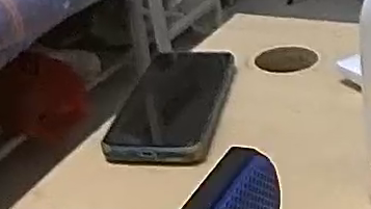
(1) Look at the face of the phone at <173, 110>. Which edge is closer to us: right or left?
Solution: Right.
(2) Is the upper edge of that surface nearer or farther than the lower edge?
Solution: Farther.
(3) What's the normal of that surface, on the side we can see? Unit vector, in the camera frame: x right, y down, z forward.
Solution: x=-0.14, y=-0.88, z=-0.45
